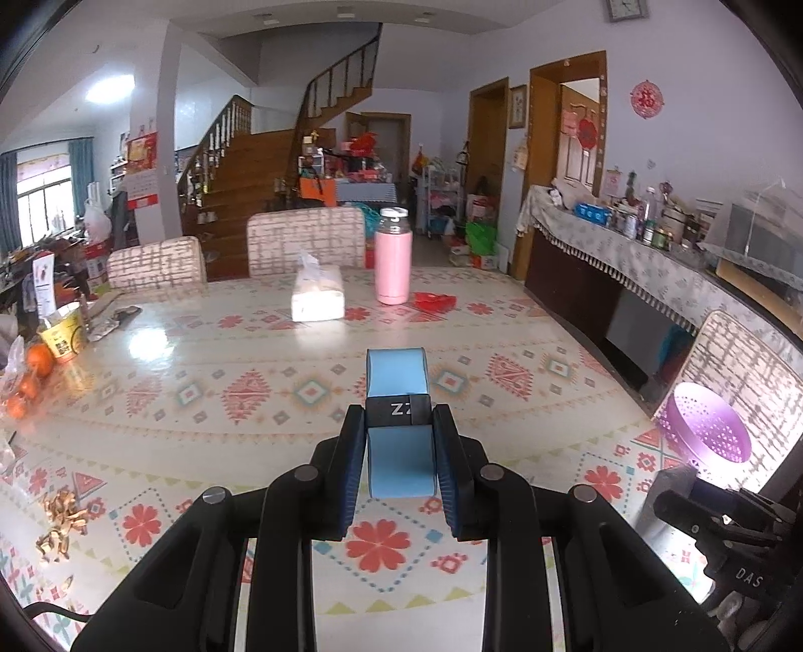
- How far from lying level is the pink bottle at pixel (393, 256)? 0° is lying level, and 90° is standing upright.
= 87 degrees.
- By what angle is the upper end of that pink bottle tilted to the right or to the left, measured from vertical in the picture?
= 1 degree right.
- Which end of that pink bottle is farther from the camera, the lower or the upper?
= Lower.
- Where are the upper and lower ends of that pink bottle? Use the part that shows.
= (394, 207) and (392, 304)
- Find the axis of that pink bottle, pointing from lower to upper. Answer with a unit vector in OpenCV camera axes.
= x=0.03, y=-0.89, z=-0.46
